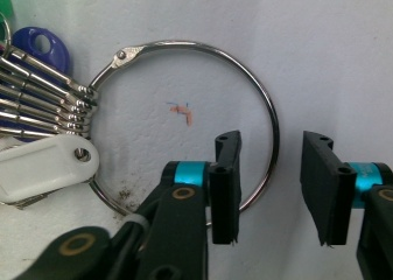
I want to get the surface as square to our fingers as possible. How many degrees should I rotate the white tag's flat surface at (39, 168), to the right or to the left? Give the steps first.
Normal (right, down, forward): [-0.07, 0.35, -0.93]
Fingers: [0.19, -0.30, 0.94]
Result: Turn it left by 6 deg.
